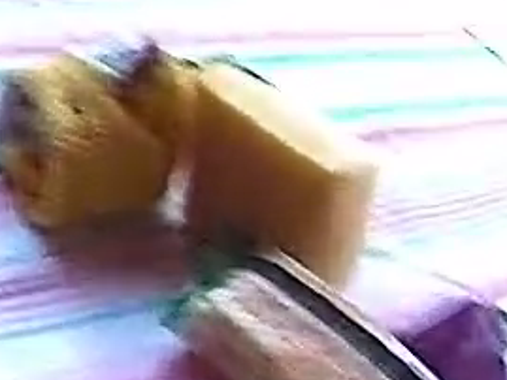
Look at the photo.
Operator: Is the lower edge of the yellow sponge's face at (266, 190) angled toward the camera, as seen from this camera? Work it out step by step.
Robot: Normal (right, down, forward): [-0.53, 0.31, -0.79]
Result: No
